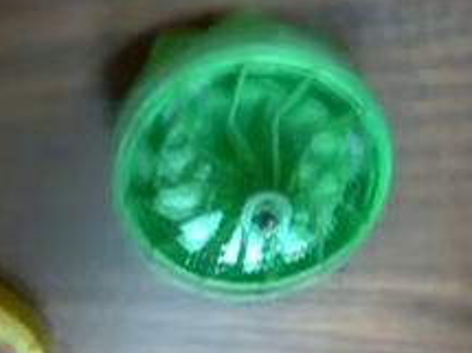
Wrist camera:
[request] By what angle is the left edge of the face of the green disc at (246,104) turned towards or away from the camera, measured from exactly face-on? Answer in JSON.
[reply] {"direction": "towards", "degrees": 8}
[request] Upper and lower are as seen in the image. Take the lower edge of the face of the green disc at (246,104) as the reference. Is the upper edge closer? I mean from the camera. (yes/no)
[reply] Yes.
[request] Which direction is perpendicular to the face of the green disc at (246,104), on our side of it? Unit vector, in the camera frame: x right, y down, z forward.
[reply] x=0.11, y=0.44, z=-0.89
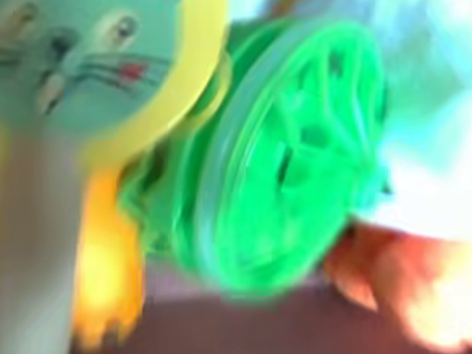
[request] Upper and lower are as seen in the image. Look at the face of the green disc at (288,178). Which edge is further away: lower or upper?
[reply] Lower.
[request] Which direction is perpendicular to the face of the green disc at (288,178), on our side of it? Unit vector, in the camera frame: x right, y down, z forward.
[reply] x=0.59, y=0.28, z=-0.76
